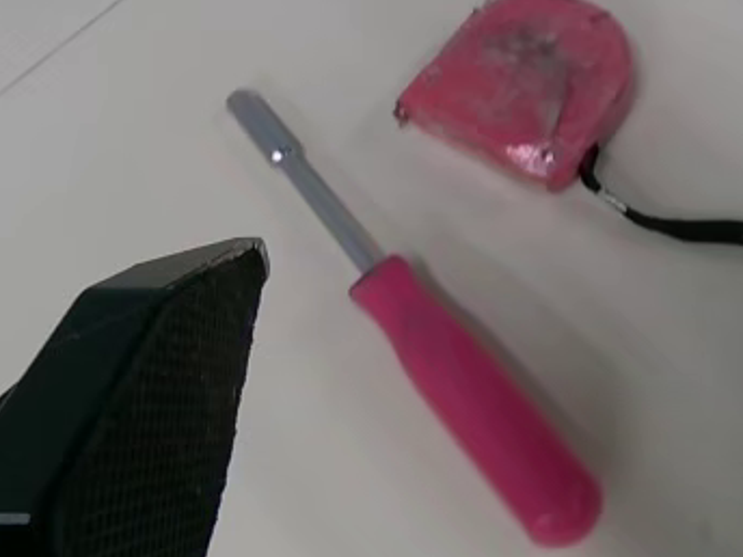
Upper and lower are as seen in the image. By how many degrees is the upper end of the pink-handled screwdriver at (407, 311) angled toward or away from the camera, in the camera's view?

38° away from the camera

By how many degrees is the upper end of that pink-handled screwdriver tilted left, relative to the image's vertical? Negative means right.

38

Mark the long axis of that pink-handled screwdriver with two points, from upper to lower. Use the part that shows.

(237, 91) and (583, 537)

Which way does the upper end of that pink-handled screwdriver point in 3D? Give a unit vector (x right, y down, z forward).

x=-0.48, y=-0.63, z=0.61

